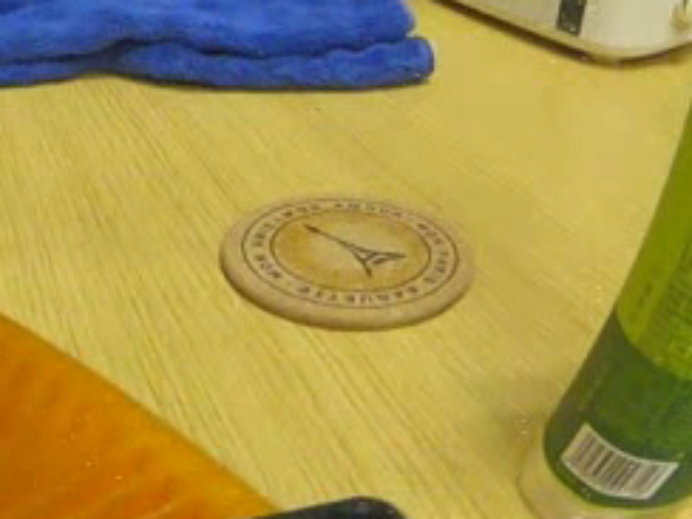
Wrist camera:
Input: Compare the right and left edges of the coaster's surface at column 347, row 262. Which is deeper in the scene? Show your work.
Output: Normal (right, down, forward): x=0.16, y=-0.83, z=-0.54
Result: the right edge
